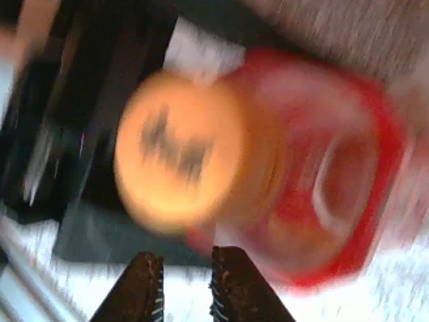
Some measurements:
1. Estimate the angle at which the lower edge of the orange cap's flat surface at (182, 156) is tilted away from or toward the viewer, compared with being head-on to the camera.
3 degrees toward
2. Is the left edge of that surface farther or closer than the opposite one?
farther
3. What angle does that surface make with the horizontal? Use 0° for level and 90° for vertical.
5 degrees
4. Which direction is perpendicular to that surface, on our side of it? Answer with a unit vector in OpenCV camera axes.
x=-0.36, y=-0.04, z=-0.93
